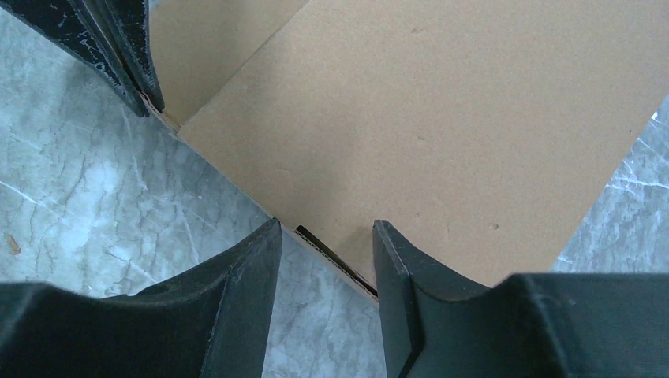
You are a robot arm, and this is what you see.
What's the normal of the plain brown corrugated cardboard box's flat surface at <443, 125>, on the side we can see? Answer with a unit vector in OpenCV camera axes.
x=0.24, y=0.02, z=-0.97
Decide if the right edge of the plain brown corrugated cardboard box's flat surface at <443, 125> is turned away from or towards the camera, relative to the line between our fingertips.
Away.
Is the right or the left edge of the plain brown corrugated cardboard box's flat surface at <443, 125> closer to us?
Left.
